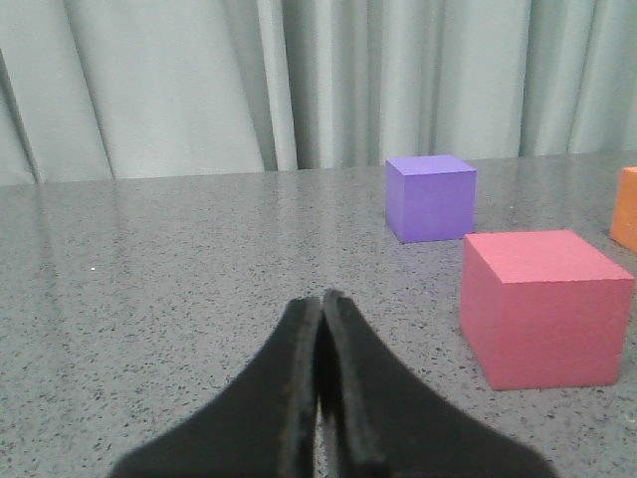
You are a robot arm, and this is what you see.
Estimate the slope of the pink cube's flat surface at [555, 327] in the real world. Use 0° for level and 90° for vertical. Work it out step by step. Normal (right, down, forward): x=0.00, y=0.38, z=-0.92
Up: x=-0.04, y=-0.92, z=-0.39
Result: 90 degrees.
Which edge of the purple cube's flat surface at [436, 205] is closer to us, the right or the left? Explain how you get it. Normal (right, down, forward): x=0.11, y=0.39, z=-0.92
Result: Left.
